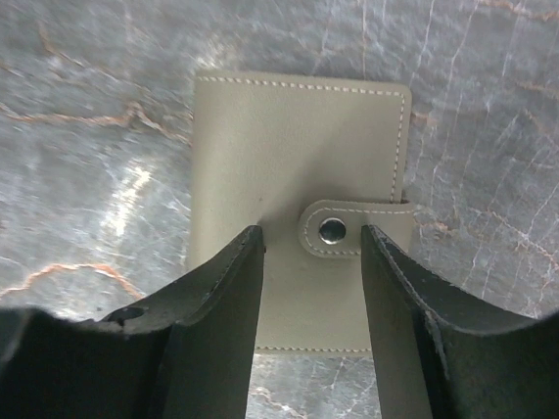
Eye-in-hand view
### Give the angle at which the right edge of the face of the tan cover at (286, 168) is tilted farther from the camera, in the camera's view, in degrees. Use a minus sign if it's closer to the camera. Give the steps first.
Normal (right, down, forward): x=-0.05, y=0.21, z=-0.98
Result: -2

